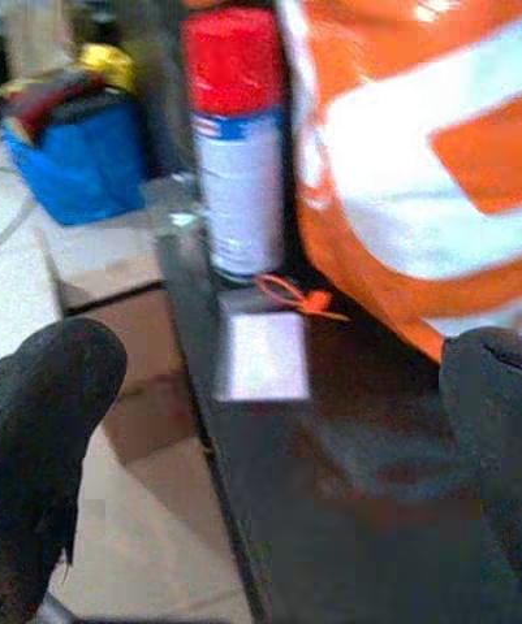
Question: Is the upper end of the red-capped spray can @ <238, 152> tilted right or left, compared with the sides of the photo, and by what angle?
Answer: 4 degrees left

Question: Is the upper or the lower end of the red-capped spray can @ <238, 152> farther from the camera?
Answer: Lower

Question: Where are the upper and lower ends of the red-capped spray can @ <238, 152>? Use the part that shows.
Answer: <228, 8> and <247, 278>

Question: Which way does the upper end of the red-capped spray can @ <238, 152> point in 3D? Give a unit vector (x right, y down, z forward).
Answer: (-0.04, -0.75, -0.66)

